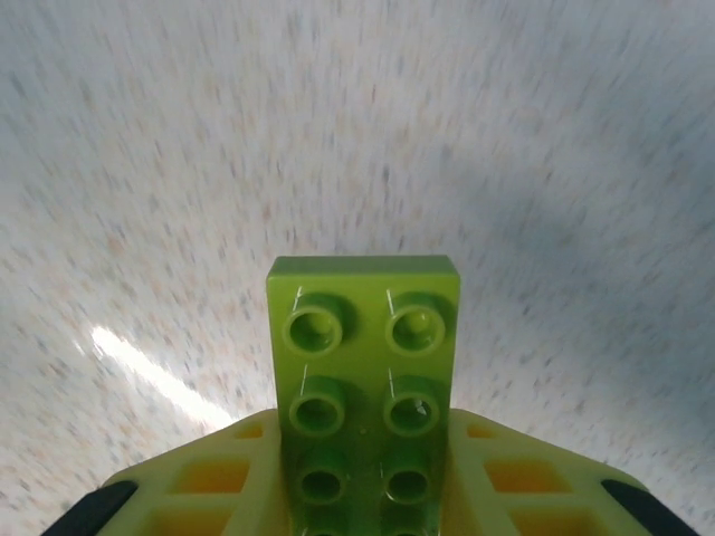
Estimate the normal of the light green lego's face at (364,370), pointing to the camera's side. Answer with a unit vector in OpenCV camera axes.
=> [0.04, 0.25, -0.97]
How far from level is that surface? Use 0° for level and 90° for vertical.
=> 15 deg
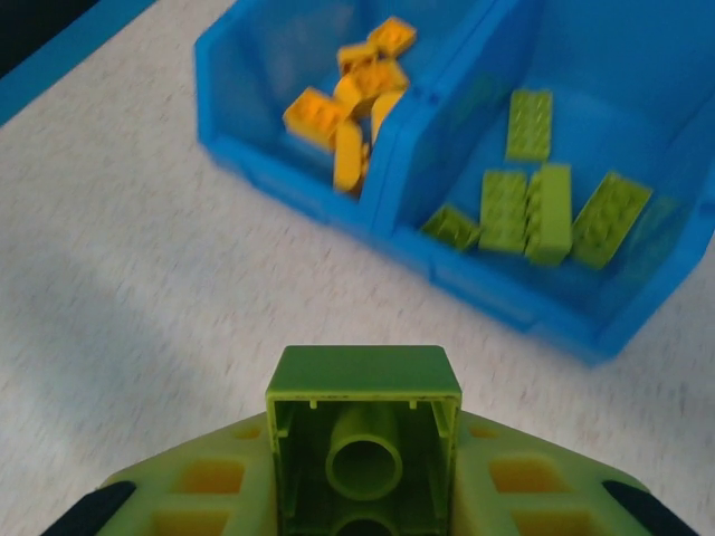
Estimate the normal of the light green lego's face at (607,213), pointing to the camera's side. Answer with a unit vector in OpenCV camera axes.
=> [-0.20, -0.38, -0.90]
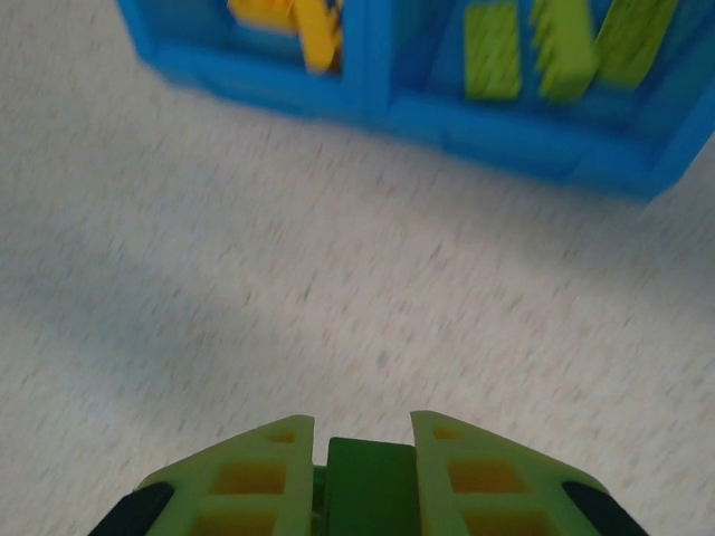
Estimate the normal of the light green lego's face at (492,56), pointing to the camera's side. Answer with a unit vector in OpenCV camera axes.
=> [-0.21, -0.19, -0.96]
